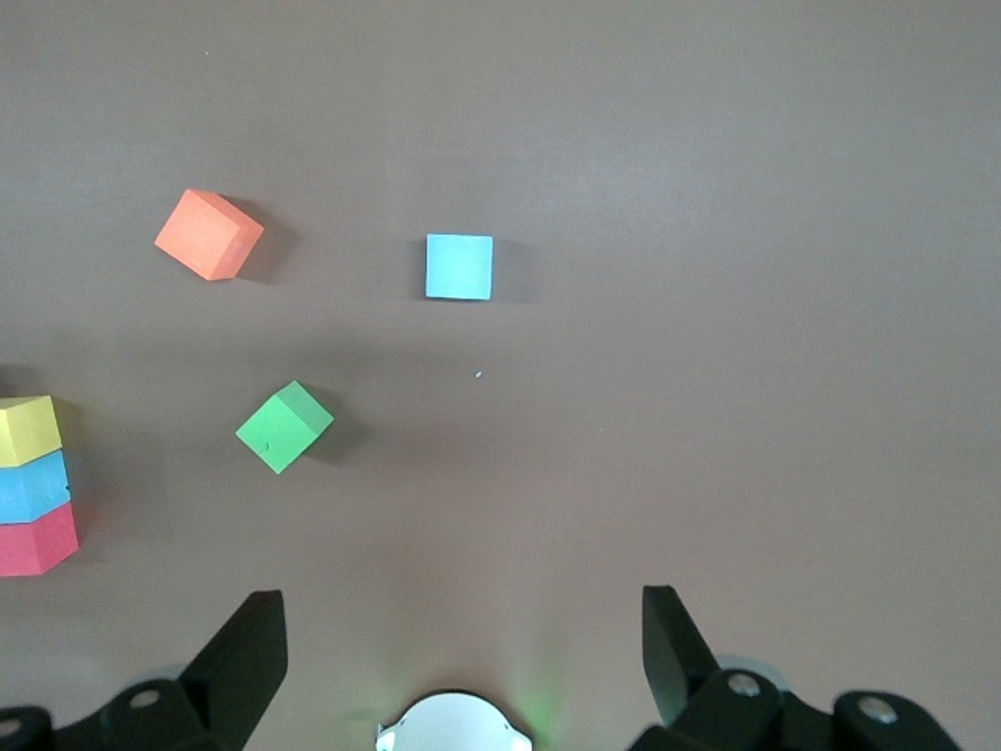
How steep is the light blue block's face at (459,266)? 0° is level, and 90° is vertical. 2°.
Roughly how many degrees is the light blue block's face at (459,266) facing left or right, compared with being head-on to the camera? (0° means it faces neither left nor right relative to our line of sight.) Left by 4°.
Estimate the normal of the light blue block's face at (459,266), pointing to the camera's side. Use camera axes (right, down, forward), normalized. [0.00, 0.17, -0.98]
